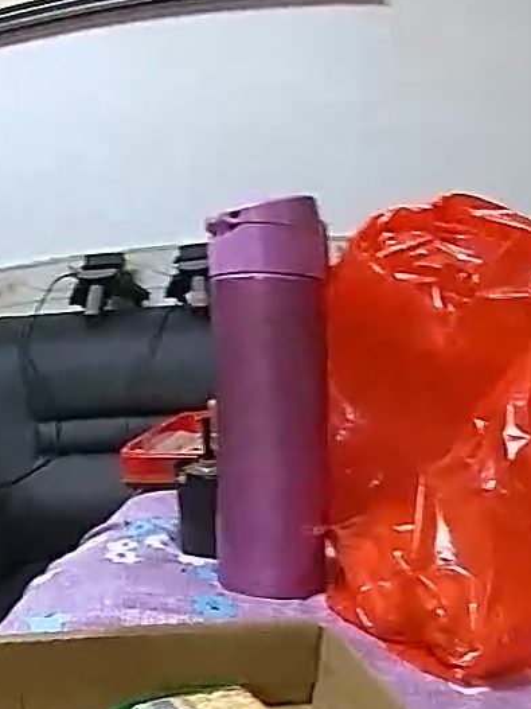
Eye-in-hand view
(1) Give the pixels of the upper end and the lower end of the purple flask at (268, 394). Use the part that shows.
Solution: (255, 195) and (270, 596)
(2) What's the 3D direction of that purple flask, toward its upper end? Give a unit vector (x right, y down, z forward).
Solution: [-0.01, -1.00, 0.06]
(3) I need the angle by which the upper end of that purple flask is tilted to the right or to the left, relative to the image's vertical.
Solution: Left by 2°.
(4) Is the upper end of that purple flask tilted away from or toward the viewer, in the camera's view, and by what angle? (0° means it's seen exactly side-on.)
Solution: Away by 1°.
